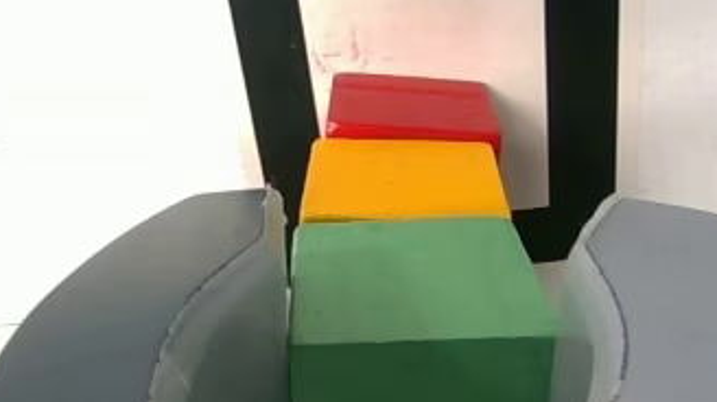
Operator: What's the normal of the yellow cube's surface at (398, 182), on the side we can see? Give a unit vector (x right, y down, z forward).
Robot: x=0.03, y=-0.90, z=-0.43
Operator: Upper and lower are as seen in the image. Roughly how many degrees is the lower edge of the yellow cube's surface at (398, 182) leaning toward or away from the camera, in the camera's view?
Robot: Toward the camera by 66°.
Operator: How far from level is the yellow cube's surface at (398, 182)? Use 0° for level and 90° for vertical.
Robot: 90°.
